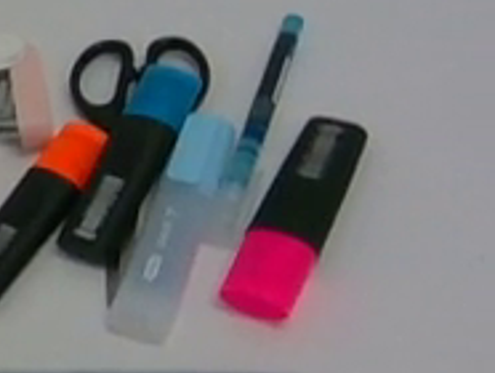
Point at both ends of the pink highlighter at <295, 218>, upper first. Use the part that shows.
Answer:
<342, 119> and <249, 315>
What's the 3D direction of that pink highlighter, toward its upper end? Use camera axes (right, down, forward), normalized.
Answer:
[0.34, -0.70, 0.62]
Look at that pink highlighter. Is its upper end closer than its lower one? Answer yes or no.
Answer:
no
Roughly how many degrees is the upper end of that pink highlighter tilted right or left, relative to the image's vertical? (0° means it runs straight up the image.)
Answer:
25 degrees right
